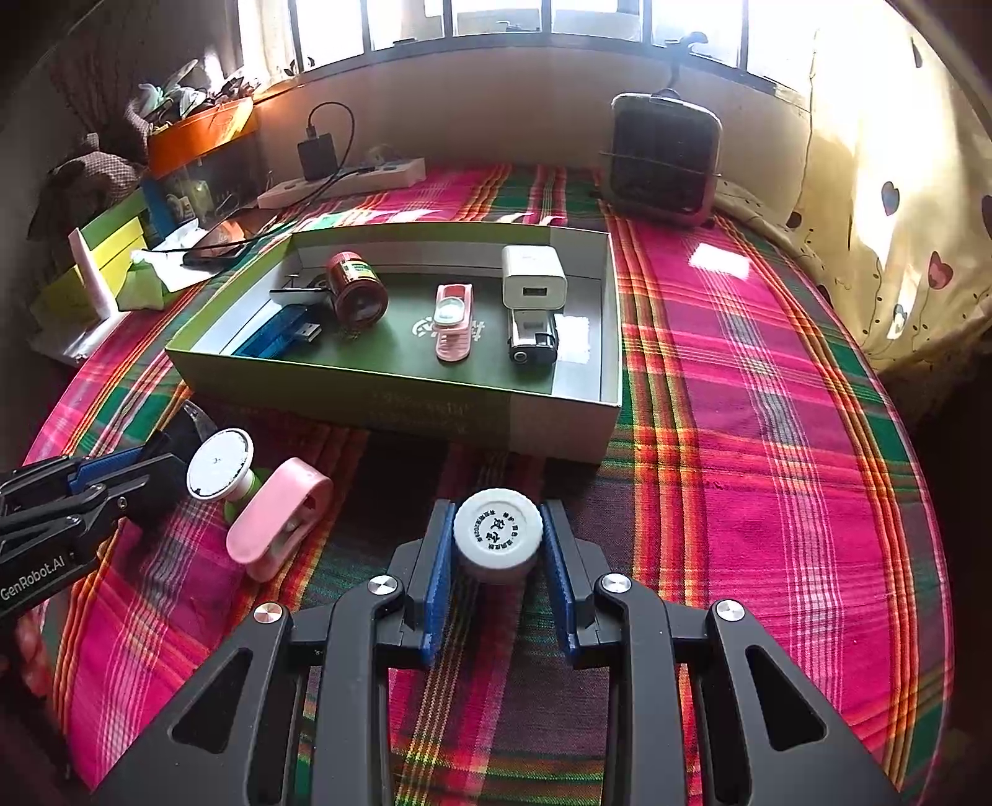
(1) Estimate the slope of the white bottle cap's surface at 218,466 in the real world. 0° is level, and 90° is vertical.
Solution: 2°
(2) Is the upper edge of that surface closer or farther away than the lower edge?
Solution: farther away
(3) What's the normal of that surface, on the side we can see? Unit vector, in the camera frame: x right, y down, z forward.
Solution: [-0.06, -0.68, -0.73]
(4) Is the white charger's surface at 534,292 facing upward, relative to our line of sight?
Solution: no
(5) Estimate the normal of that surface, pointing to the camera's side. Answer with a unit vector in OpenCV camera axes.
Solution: [0.02, 0.68, -0.74]
